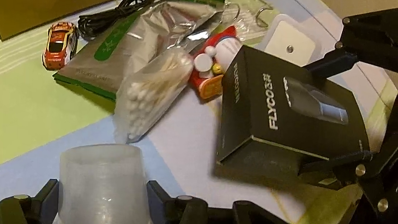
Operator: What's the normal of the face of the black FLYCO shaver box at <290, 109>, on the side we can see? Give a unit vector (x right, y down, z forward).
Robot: (0.33, -0.52, -0.79)
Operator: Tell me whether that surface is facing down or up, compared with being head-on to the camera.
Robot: up
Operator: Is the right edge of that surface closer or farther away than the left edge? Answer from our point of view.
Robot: farther away
